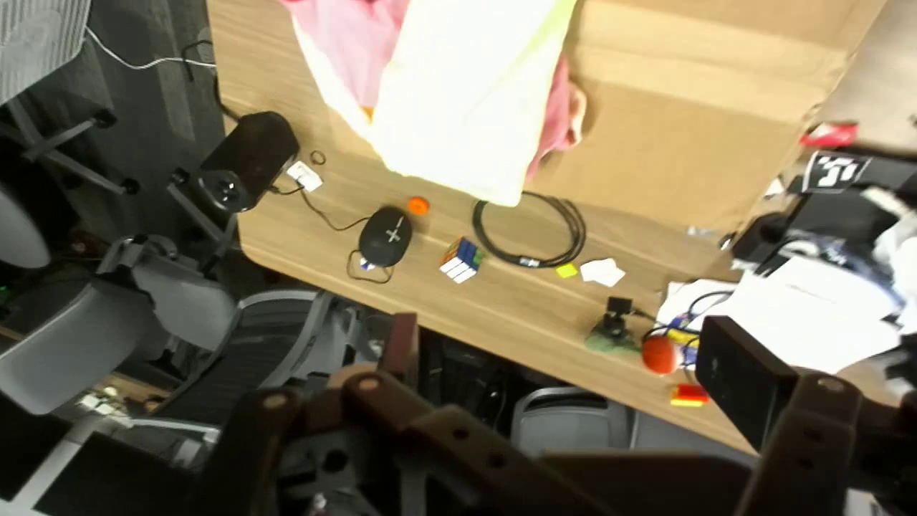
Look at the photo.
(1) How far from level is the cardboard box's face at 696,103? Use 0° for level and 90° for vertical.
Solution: 0°
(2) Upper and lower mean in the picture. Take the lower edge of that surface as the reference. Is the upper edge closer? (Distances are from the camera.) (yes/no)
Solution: yes
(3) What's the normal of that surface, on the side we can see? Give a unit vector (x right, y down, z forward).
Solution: x=-0.28, y=0.74, z=-0.61
